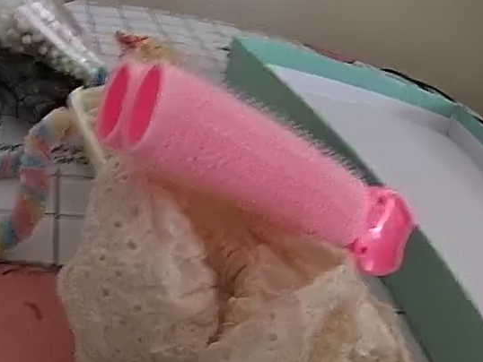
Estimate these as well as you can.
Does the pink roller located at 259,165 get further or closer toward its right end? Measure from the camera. Further.
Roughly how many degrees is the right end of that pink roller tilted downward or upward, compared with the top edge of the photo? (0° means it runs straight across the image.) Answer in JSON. {"direction": "down", "degrees": 27}
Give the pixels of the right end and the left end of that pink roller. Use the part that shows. 407,253 and 102,95
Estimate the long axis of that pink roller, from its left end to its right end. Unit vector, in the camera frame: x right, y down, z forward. [0.67, 0.29, 0.68]
